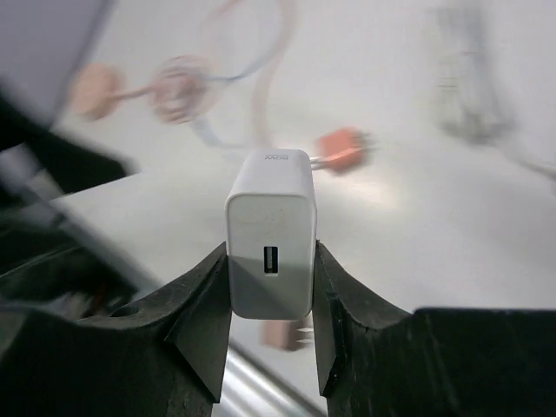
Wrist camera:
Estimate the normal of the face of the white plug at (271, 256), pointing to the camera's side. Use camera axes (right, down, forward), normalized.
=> (-0.03, 0.41, -0.91)
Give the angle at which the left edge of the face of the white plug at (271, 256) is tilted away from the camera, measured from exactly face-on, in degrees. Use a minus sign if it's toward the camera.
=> 3
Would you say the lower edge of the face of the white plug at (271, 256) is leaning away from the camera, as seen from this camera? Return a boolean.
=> True
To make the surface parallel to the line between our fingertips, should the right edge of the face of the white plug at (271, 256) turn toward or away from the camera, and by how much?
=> 0°.
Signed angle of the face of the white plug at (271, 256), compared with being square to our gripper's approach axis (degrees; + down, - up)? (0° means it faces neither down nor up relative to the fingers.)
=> -26
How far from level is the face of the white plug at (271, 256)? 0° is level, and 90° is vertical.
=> 41°.
